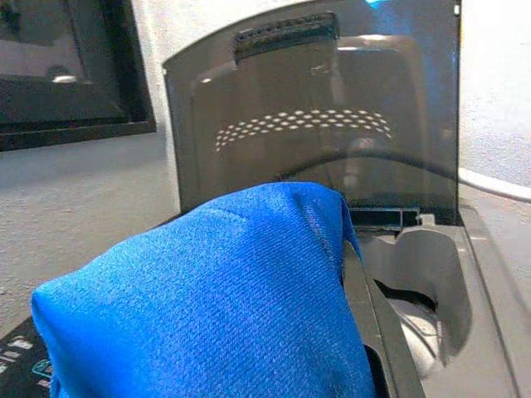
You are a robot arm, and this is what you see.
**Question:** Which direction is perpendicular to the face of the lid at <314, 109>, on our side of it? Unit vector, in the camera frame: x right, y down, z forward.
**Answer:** (-0.39, 0.27, -0.88)

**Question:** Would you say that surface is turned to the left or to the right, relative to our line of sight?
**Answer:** Left

